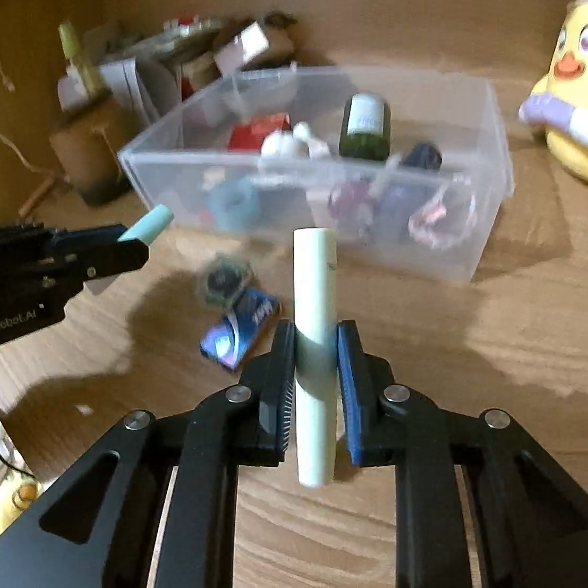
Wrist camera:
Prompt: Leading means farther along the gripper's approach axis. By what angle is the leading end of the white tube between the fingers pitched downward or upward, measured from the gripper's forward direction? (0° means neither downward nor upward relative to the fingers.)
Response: 75° upward.

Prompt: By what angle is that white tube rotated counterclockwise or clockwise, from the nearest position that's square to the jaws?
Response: 0°.

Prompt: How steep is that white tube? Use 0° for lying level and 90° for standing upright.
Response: 43°.

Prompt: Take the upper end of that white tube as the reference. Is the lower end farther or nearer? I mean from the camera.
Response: Farther.

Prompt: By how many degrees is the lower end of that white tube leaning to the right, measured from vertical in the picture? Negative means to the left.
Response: 0

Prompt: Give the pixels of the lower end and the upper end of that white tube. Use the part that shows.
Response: (314, 487) and (316, 228)

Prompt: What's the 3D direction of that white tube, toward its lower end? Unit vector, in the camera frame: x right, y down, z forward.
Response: x=0.00, y=0.99, z=0.13

